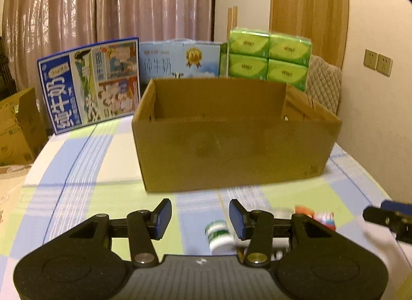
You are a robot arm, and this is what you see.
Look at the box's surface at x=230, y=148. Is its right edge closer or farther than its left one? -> farther
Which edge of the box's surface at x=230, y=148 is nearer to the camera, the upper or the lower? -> the upper edge
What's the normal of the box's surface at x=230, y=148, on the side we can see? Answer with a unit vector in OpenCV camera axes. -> x=0.13, y=0.60, z=-0.79
